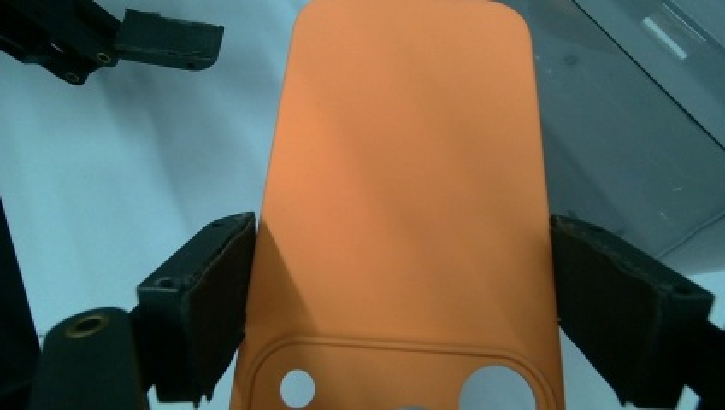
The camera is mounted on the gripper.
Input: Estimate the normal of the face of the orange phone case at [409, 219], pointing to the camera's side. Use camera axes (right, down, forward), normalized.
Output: (-0.02, -0.30, -0.95)
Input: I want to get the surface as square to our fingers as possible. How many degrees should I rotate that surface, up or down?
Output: Turn it 35° down
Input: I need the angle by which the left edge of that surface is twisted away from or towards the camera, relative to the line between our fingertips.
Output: 2° away
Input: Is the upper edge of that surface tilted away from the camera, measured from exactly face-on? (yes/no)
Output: Yes
